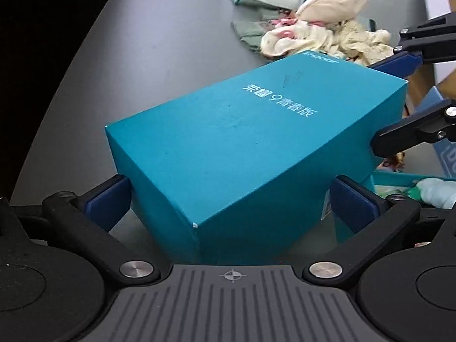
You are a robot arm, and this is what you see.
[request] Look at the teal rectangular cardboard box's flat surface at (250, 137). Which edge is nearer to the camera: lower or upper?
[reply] Lower.
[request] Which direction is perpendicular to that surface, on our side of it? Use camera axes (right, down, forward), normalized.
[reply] [-0.03, -0.73, -0.68]
